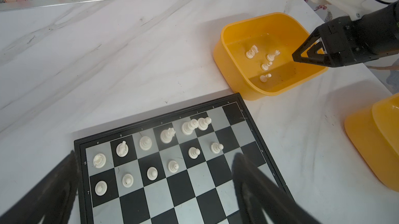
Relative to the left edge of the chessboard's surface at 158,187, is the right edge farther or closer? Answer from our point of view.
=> farther
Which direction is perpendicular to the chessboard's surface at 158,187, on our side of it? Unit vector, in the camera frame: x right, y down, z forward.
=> x=0.39, y=-0.28, z=-0.87
